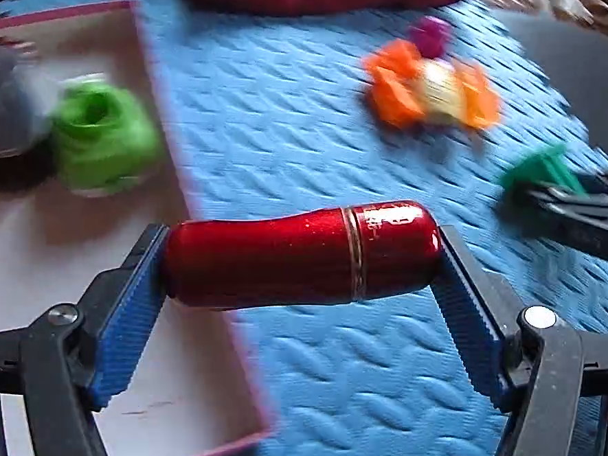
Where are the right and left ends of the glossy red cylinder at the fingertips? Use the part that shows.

<440, 238> and <162, 271>

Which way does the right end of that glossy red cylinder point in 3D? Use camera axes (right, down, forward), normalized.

[0.99, -0.12, 0.06]

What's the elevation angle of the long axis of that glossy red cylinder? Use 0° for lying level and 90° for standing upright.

13°

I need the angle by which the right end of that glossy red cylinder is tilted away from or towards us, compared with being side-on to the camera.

away from us by 3°

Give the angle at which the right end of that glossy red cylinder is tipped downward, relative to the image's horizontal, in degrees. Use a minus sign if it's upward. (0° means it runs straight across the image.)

-7

